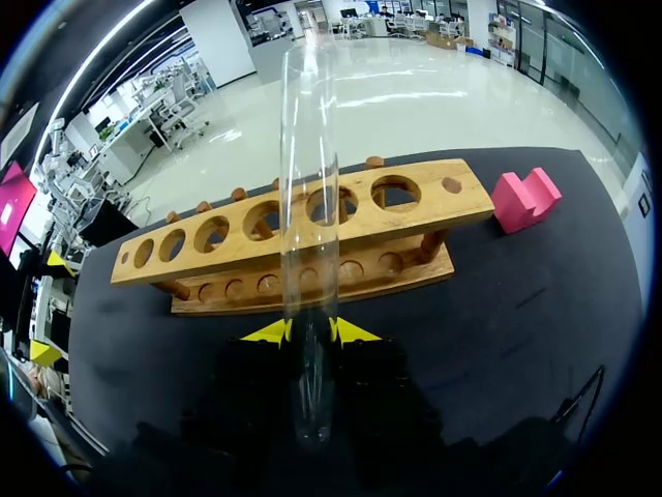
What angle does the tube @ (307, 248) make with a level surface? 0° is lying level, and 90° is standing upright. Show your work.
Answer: Ends: upper (303, 46); lower (318, 449)
Axis, lower to upper (right, down, forward): [-0.03, -1.00, -0.06]
Up: [-0.15, -0.48, -0.86]
Result: 32°
